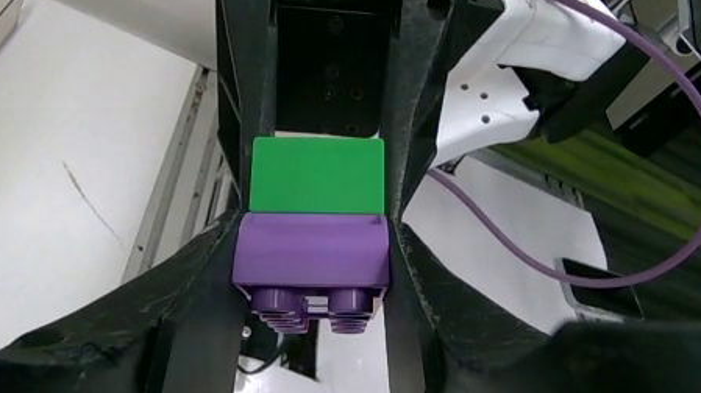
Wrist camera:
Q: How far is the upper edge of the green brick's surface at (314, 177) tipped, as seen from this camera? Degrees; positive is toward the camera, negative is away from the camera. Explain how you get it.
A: Normal (right, down, forward): (0.05, -0.27, -0.96)
Result: -18
